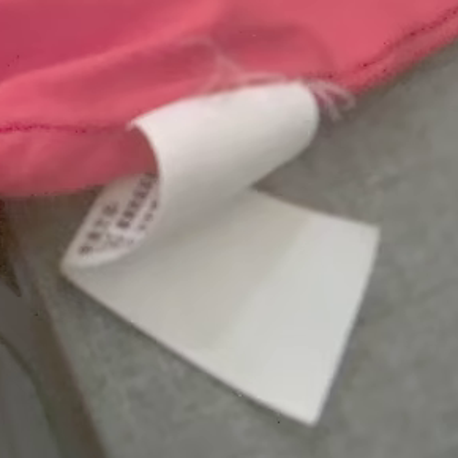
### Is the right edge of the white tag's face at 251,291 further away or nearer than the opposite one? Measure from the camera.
Further away.

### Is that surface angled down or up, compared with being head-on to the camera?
Up.

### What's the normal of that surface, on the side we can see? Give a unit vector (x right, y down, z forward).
[0.33, -0.37, -0.87]

